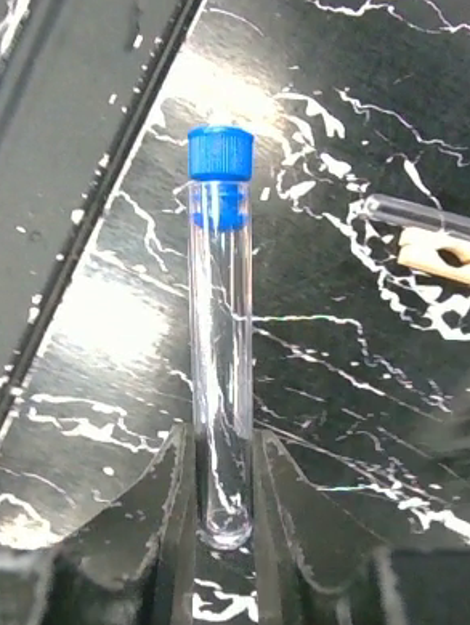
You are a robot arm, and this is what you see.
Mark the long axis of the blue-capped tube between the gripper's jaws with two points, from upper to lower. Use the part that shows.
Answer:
220,127 and 226,549
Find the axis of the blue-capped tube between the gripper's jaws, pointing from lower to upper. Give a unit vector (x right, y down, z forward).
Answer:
[-0.01, -1.00, -0.06]
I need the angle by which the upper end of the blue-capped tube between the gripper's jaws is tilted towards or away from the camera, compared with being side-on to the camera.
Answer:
6° towards the camera
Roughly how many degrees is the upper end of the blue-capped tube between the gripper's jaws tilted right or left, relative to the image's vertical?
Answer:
1° left
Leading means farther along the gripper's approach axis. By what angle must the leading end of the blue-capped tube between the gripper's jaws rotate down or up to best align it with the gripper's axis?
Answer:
turn it 48° down
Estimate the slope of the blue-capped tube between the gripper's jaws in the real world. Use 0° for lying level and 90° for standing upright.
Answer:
2°
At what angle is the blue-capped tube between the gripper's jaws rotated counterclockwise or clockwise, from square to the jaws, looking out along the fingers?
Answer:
0°
